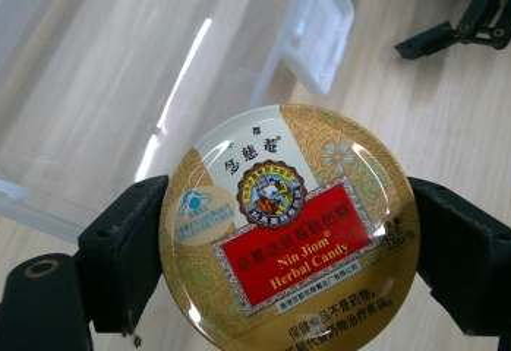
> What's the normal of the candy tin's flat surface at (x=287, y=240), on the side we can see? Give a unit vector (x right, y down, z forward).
[0.02, -0.08, -1.00]
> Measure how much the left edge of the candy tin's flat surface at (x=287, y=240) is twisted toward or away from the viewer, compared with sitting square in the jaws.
Toward by 1°.
